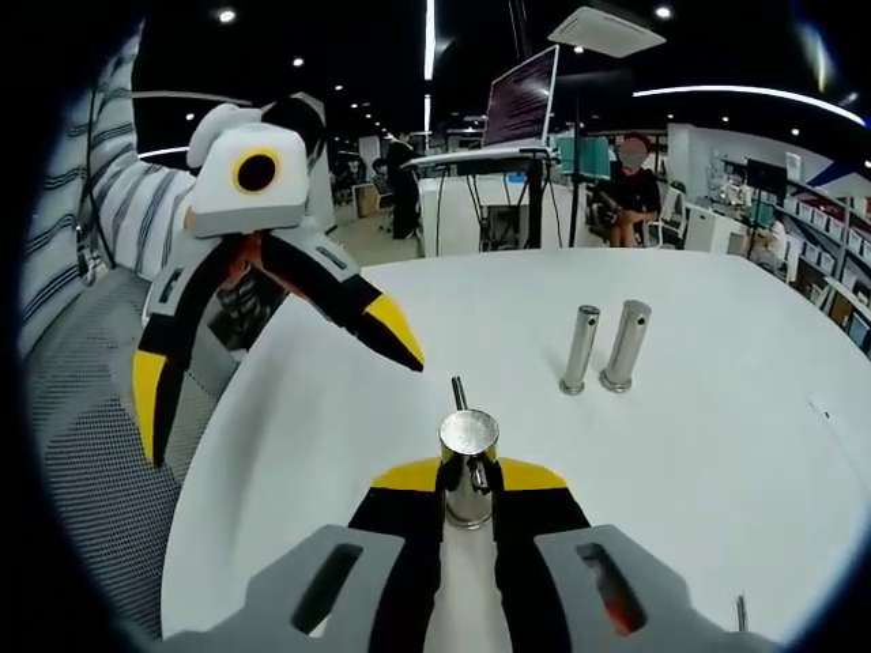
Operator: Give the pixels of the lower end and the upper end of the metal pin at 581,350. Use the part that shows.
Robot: 570,394 and 590,305
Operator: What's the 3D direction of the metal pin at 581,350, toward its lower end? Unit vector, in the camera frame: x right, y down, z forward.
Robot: [0.09, 0.86, 0.50]
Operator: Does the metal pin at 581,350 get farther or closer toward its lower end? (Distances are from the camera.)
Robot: farther
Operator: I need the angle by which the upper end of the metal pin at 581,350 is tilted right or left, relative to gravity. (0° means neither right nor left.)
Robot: 0 degrees
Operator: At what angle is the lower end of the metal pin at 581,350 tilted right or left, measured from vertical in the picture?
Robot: left by 13 degrees
